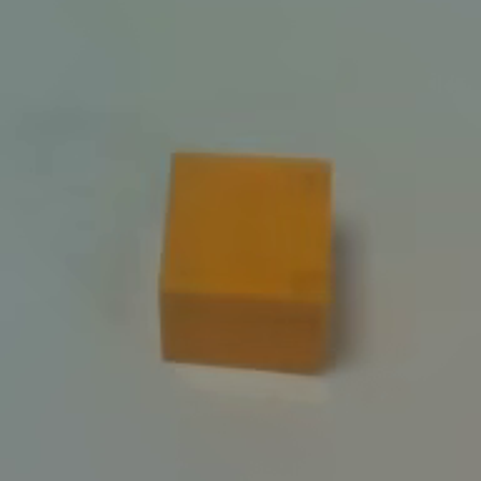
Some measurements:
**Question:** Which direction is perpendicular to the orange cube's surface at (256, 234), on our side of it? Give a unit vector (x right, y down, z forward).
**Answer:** (0.05, -0.52, -0.85)

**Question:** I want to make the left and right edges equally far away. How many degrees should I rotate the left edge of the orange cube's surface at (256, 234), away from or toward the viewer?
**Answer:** Turn it 4° away from the viewer.

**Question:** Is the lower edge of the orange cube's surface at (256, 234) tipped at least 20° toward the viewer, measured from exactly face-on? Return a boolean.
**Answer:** True

